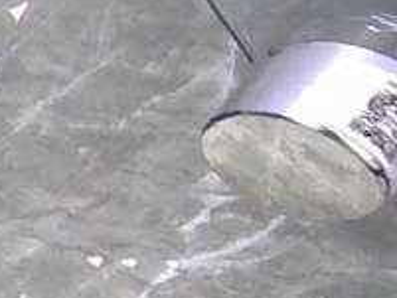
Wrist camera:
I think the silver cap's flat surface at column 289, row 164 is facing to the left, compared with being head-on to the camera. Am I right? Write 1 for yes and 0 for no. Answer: 1
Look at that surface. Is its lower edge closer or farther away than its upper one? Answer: Farther away.
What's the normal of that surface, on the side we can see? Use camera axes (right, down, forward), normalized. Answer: (-0.44, 0.64, -0.63)
